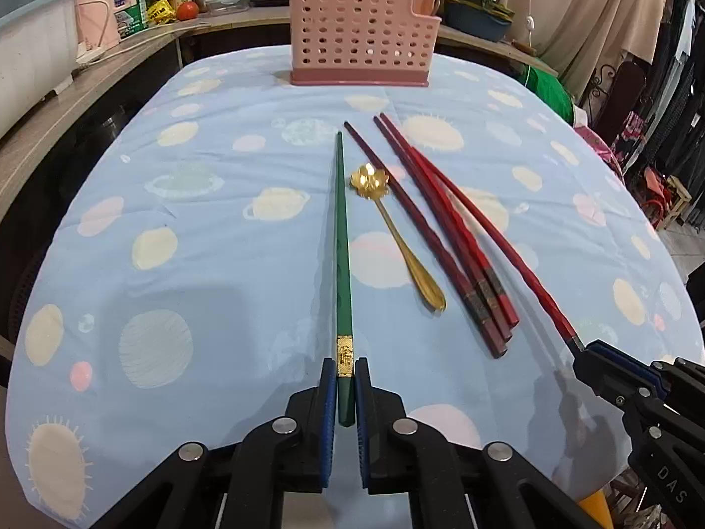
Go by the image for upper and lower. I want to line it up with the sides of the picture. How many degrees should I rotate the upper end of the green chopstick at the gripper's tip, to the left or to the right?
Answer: Turn it to the right by 2 degrees.
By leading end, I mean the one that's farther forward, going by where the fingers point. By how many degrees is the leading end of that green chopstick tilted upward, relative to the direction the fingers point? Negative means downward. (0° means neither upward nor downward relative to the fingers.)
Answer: 37
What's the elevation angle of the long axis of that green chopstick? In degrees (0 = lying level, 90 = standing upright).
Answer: 6 degrees.
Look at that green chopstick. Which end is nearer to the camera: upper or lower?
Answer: The lower end.
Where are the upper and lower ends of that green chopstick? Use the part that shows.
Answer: x=338, y=131 and x=347, y=426
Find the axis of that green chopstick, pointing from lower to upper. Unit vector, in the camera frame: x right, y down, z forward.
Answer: [-0.04, -0.75, 0.67]
